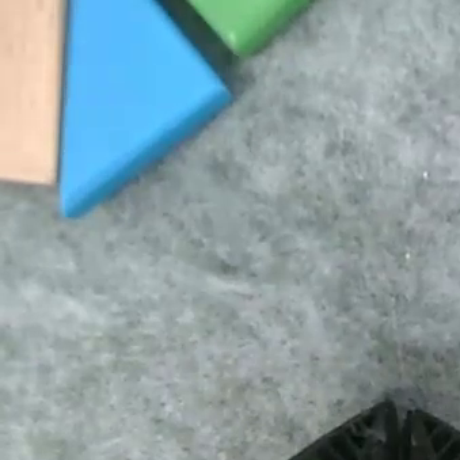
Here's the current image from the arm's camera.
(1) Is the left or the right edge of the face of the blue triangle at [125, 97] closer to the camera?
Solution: Right.
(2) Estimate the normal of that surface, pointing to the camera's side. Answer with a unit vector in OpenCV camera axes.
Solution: [-0.21, 0.00, -0.98]
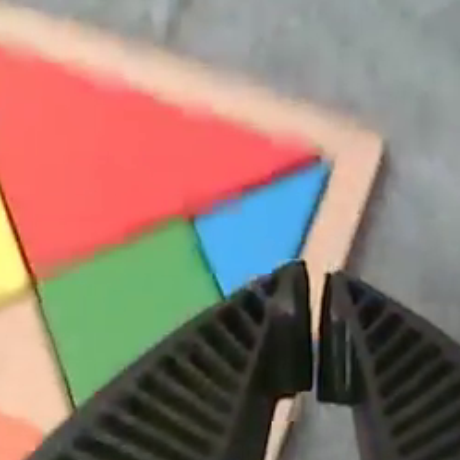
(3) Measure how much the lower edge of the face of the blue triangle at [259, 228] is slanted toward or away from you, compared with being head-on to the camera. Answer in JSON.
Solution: {"direction": "toward", "degrees": 20}
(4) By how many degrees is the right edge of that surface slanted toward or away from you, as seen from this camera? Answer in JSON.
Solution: {"direction": "toward", "degrees": 3}
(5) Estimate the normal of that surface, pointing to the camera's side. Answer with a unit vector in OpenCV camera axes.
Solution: [-0.08, -0.33, -0.94]
